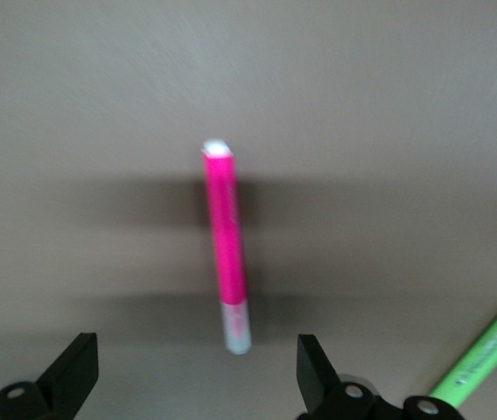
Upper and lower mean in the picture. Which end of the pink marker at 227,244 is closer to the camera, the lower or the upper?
upper

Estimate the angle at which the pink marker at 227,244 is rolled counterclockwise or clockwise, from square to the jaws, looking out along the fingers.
CCW by 6°

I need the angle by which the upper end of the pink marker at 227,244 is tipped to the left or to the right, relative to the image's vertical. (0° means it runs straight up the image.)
left by 7°

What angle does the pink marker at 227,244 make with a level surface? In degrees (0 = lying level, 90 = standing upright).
4°

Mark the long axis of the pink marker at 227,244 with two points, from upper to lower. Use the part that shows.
215,139 and 241,353

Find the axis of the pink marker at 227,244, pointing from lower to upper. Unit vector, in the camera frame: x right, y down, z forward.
[-0.09, -0.94, -0.32]

